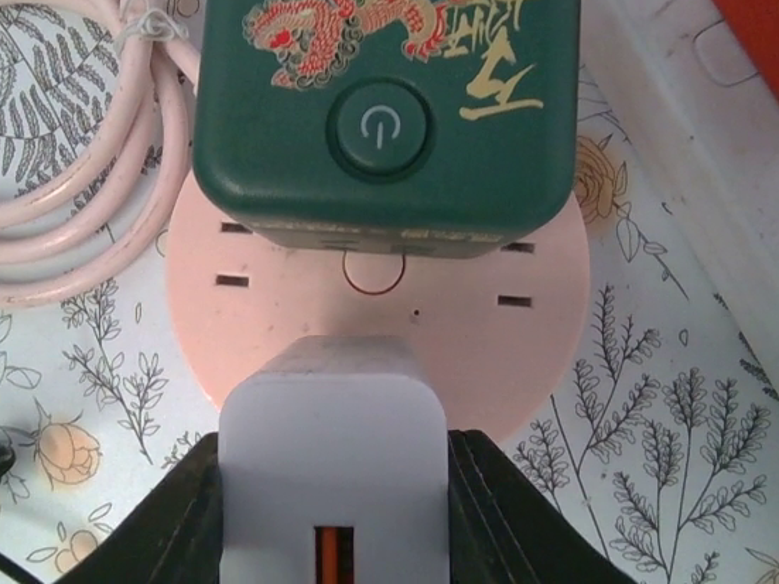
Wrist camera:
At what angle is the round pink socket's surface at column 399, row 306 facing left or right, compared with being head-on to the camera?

3° right.

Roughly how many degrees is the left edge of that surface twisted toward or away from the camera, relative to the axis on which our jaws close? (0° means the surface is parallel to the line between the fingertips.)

1° away from the camera.

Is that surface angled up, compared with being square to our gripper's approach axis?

Yes.

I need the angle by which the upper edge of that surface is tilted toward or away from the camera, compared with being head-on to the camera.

1° toward the camera.

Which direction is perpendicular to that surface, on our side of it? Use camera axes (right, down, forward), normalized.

(0.03, 0.00, -1.00)

